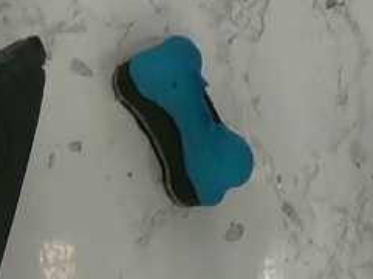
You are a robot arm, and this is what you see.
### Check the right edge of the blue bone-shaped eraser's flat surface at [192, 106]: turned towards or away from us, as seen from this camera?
Away from us

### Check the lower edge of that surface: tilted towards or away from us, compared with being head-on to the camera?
Towards us

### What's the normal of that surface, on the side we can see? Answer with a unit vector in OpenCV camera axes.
[0.46, -0.16, -0.87]

